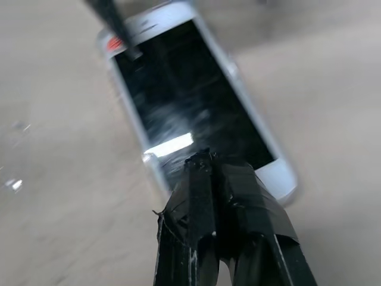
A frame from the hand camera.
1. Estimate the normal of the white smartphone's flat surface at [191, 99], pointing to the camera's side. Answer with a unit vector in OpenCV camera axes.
x=0.02, y=-0.27, z=-0.96
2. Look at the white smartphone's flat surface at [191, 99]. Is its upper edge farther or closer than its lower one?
farther
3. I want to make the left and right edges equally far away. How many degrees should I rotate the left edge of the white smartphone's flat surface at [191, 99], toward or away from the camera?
turn it 1° away from the camera
